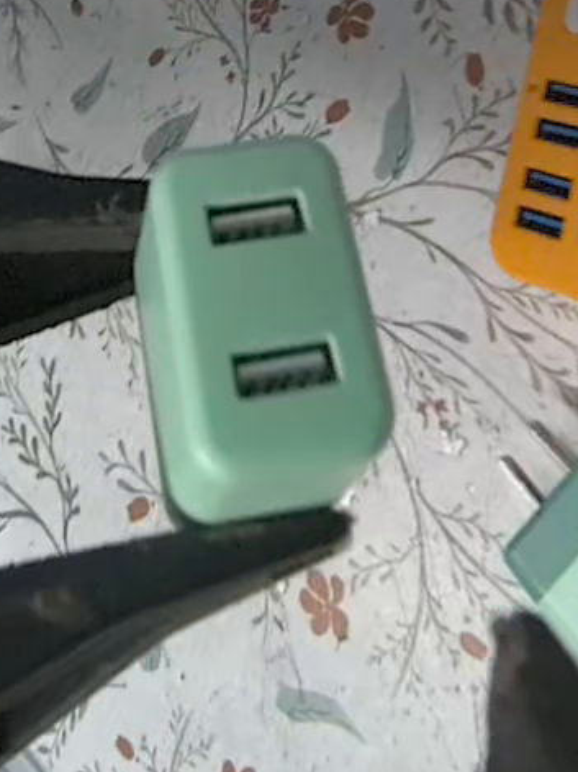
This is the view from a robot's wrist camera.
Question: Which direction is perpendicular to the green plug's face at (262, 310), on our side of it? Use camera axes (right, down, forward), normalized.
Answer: [0.15, -0.23, -0.96]

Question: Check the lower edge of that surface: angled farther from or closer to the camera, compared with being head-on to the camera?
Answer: Closer to the camera

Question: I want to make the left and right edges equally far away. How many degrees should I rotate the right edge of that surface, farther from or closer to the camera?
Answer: Turn it 8 degrees closer to the camera

